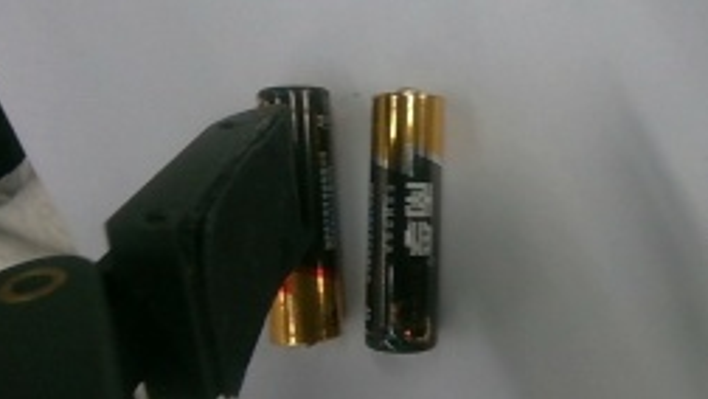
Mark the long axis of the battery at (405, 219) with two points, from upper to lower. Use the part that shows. (408, 90) and (401, 352)
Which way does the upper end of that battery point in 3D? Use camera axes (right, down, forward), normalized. (0.02, -1.00, -0.06)
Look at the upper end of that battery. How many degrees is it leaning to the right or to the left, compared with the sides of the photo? right by 1 deg
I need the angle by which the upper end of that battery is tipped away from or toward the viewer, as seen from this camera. toward by 5 deg
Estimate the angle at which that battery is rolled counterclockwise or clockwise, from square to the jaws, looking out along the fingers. CW by 1 deg
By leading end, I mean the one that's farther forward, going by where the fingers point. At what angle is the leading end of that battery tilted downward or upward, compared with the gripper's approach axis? up by 72 deg
